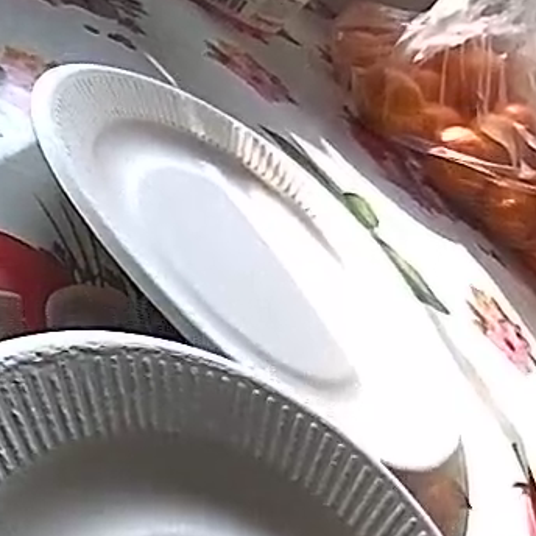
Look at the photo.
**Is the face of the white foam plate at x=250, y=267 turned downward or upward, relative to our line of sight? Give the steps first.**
Normal (right, down, forward): [0.65, -0.65, -0.39]
Result: up

